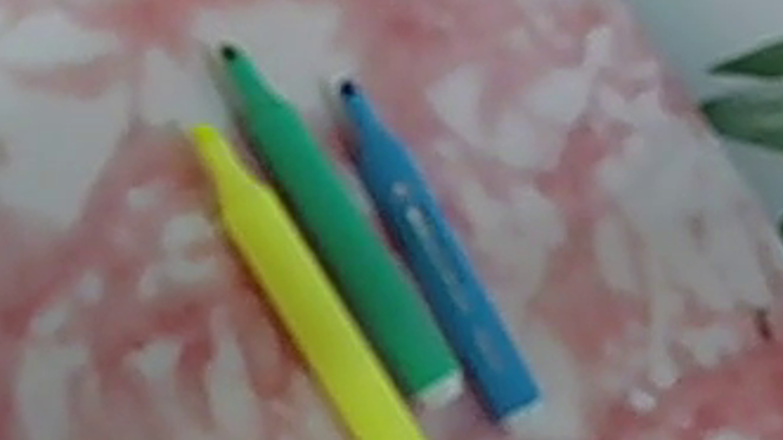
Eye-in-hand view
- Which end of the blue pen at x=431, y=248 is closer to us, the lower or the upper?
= The lower end
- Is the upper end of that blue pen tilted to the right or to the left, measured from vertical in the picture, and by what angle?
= To the left by 28 degrees
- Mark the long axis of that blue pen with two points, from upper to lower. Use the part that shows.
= x=341, y=81 and x=520, y=415
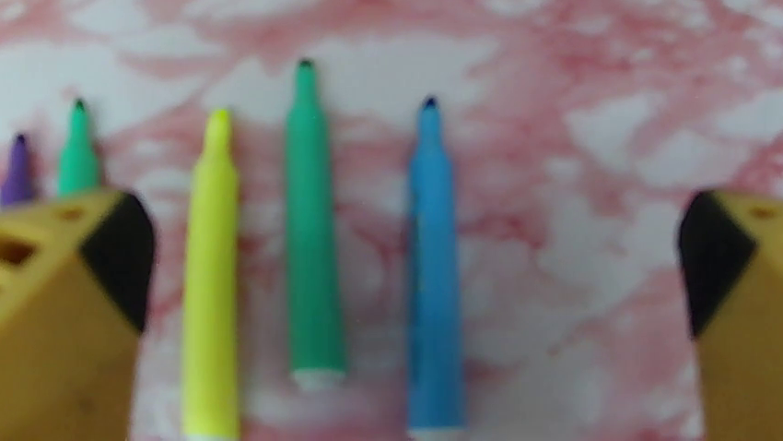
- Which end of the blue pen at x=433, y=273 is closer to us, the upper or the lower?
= The lower end
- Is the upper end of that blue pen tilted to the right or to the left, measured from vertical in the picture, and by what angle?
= To the left by 1 degree
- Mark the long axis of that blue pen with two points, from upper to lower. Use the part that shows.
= x=429, y=98 and x=436, y=438
